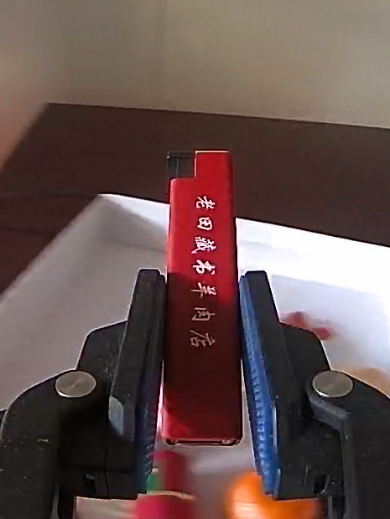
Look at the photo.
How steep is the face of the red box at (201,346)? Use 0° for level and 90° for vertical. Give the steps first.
Normal (right, down, forward): x=-0.05, y=-0.50, z=-0.86
Up: x=0.08, y=-0.82, z=-0.57
Result: 26°.
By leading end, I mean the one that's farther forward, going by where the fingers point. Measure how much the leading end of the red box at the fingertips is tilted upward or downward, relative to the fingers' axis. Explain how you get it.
Ends: upper (203,151); lower (203,444)
Axis, lower to upper (right, down, forward): x=0.01, y=-0.85, z=0.52
Fingers: x=0.00, y=-0.43, z=0.90
Result: 33° upward.
